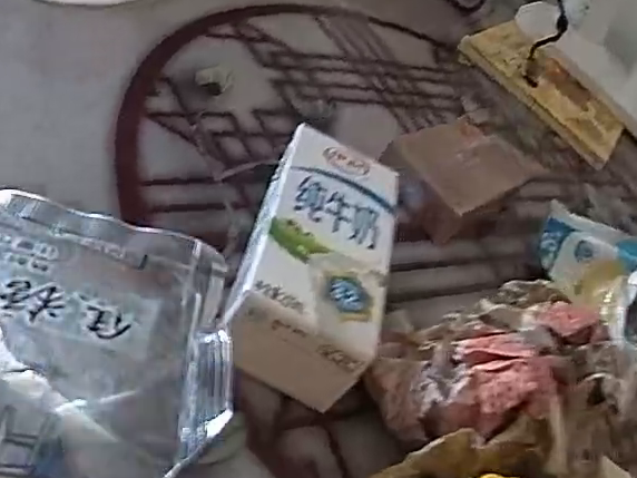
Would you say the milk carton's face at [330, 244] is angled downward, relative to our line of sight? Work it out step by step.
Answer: Normal (right, down, forward): (0.43, -0.65, -0.62)
Result: nope
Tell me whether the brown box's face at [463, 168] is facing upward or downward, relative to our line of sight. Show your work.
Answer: Normal (right, down, forward): (0.40, -0.65, -0.64)
Result: up
